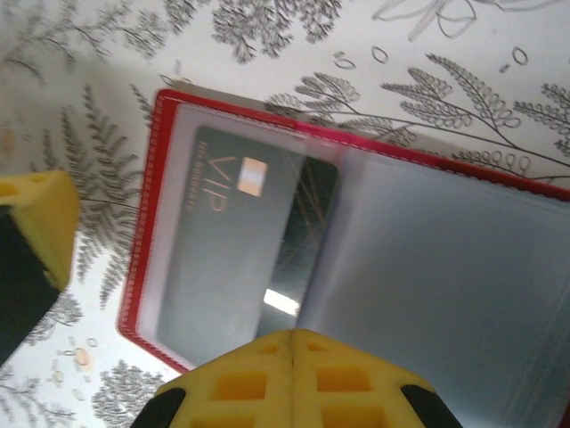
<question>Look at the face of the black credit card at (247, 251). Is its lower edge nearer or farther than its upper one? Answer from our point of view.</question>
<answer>Farther.</answer>
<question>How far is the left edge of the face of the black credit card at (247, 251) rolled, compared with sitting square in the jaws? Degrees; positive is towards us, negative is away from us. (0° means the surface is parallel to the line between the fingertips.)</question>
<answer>-27</answer>
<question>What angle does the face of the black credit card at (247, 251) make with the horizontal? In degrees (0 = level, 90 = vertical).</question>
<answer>1 degree.</answer>
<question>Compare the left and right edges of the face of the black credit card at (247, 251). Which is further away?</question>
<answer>The left edge.</answer>
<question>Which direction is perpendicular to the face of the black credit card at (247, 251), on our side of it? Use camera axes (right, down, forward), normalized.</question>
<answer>(-0.46, 0.09, -0.88)</answer>
